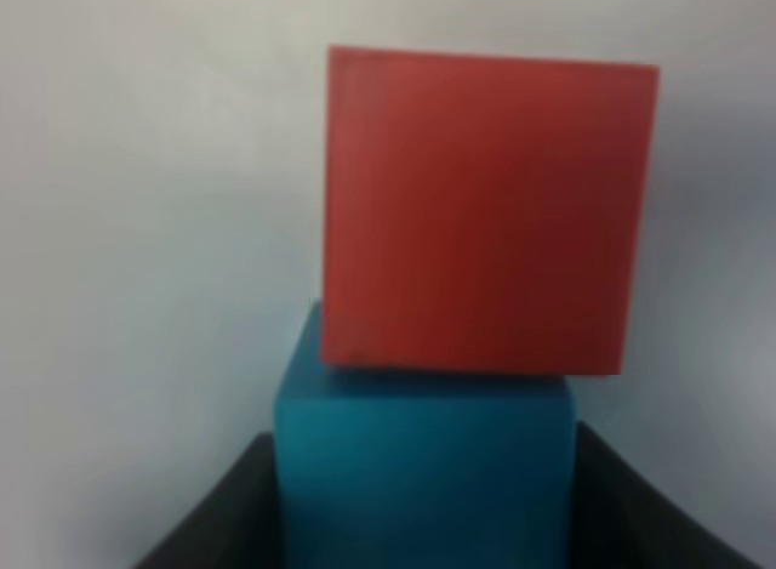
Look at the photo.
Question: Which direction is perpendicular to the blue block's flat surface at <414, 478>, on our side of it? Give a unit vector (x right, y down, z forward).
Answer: [0.01, 0.23, -0.97]

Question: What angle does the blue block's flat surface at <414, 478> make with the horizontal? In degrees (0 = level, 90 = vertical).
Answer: 4 degrees

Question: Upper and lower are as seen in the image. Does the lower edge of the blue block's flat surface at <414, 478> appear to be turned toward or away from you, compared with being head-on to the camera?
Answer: away

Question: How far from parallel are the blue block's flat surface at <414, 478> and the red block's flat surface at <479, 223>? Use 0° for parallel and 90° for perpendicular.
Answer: 1 degree

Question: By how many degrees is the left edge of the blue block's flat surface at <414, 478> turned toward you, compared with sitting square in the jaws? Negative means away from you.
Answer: 0

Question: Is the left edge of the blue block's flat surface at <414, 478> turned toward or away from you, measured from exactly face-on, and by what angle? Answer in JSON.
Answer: {"direction": "toward", "degrees": 3}

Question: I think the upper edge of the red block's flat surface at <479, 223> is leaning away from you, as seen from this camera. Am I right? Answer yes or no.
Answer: no

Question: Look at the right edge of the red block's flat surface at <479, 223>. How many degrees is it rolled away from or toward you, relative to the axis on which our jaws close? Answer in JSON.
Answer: {"direction": "away", "degrees": 2}

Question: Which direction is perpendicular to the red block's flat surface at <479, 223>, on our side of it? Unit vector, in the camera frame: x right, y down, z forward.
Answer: [0.03, 0.23, -0.97]

